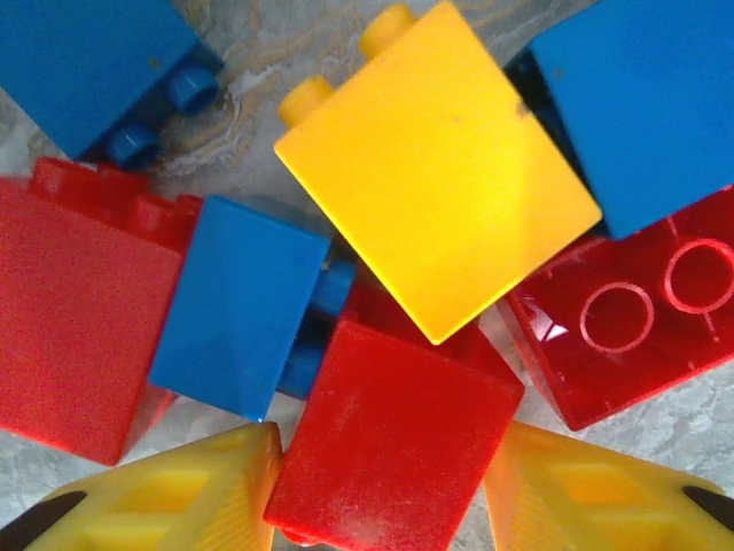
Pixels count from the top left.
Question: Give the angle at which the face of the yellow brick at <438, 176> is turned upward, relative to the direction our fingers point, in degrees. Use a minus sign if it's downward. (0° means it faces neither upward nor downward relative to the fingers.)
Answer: 16

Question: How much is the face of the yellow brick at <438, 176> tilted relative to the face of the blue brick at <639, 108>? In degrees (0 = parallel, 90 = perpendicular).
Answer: 3°

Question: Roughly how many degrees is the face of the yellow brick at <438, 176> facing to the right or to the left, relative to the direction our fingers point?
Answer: 1° to the right

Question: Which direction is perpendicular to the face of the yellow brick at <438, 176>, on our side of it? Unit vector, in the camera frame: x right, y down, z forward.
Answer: [-0.01, 0.17, -0.99]

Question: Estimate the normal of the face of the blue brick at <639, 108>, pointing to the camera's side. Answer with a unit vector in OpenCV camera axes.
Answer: [-0.03, 0.21, -0.98]

